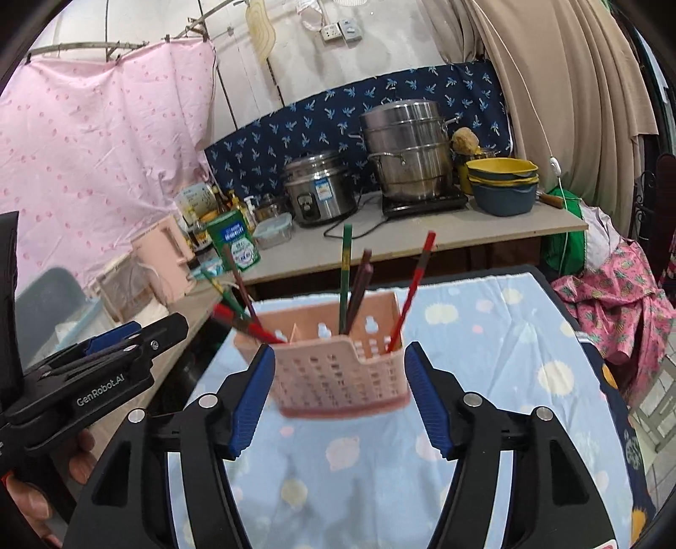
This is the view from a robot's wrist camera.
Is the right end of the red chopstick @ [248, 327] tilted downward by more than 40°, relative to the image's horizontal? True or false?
false
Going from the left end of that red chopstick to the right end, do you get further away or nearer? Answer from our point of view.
further away
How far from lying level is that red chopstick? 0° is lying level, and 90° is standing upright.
59°
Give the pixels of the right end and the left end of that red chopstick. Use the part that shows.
[283, 345] and [213, 309]
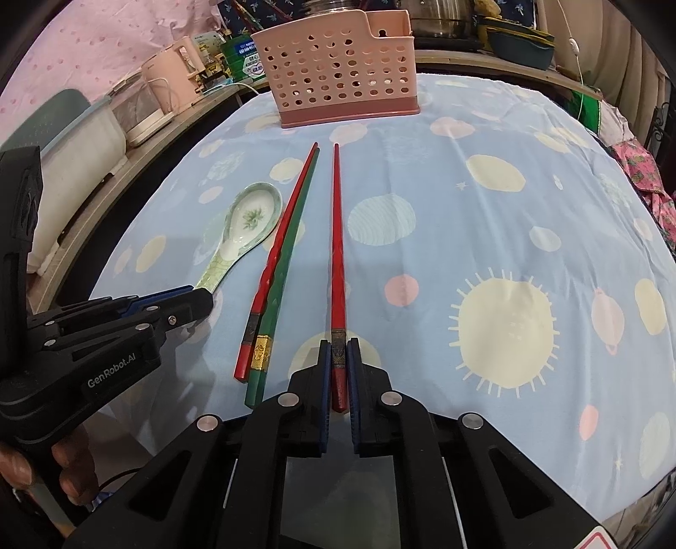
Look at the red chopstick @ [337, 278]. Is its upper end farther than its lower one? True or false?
true
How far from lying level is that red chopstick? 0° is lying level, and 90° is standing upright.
2°
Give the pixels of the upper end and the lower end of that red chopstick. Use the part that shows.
[336, 144] and [339, 412]
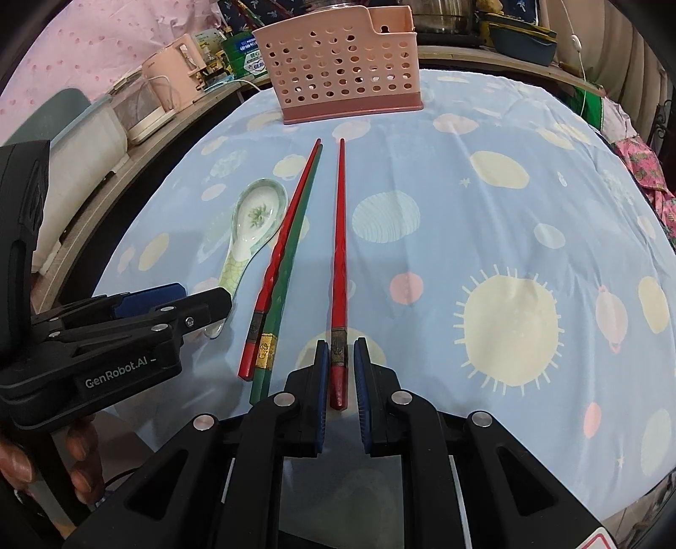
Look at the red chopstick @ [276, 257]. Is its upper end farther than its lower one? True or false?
true
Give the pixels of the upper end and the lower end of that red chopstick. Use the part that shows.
[319, 139] and [243, 379]
